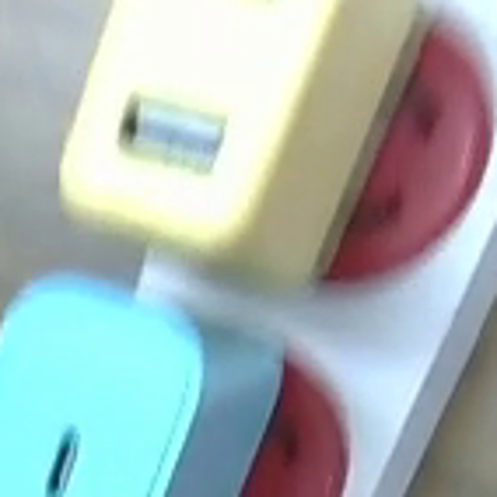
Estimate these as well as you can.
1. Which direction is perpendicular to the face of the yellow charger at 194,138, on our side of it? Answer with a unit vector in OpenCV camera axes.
x=-0.28, y=-0.13, z=-0.95
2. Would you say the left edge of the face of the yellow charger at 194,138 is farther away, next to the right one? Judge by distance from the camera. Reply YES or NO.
YES
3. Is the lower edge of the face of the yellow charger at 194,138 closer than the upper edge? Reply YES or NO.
YES
